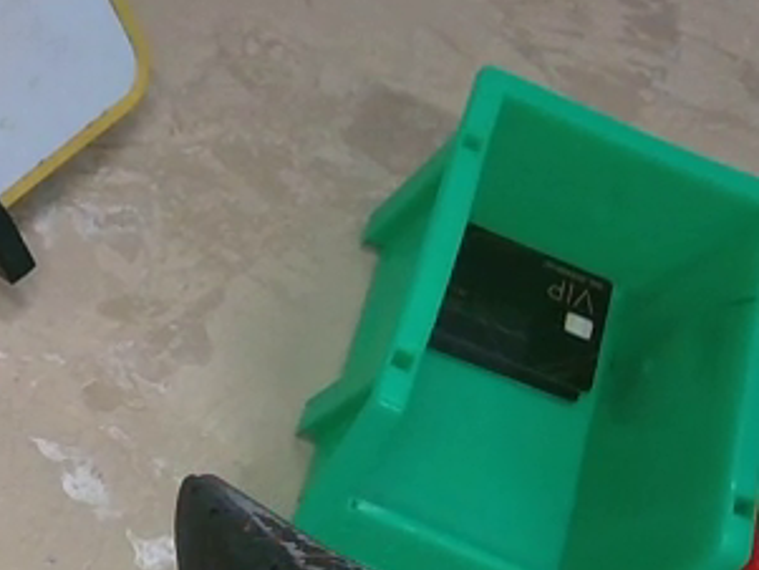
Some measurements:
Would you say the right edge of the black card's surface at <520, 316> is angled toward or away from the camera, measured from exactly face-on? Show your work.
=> Normal (right, down, forward): (0.43, -0.37, -0.83)
Result: Away
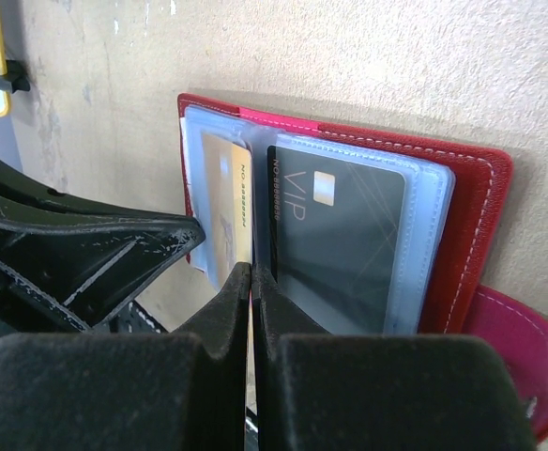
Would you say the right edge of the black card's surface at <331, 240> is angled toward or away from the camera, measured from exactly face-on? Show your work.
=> Normal (right, down, forward): (-0.69, 0.32, -0.65)
Result: Toward
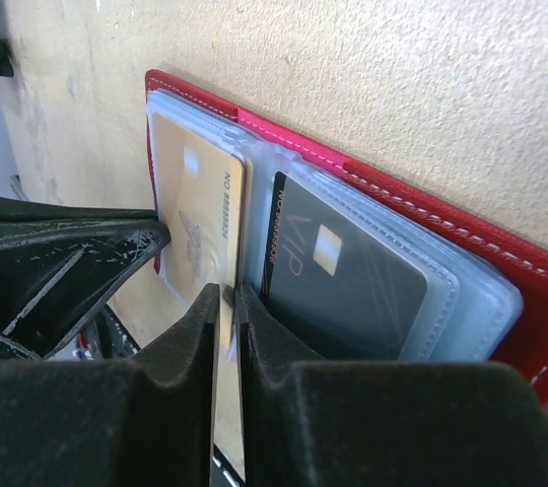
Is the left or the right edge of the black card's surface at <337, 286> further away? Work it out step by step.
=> Normal (right, down, forward): (-0.78, 0.28, -0.55)
Result: Left
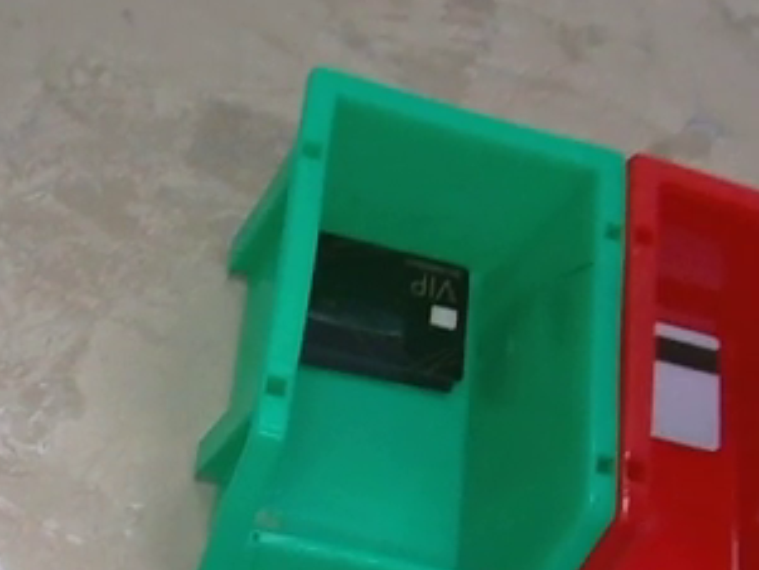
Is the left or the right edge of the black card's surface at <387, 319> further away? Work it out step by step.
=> Normal (right, down, forward): (0.43, -0.44, -0.79)
Result: Right
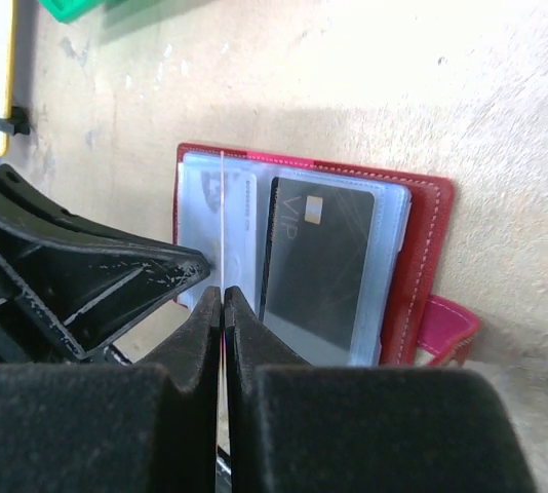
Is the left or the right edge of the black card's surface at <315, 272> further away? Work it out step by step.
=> Normal (right, down, forward): (-0.69, 0.10, -0.72)
Result: Left
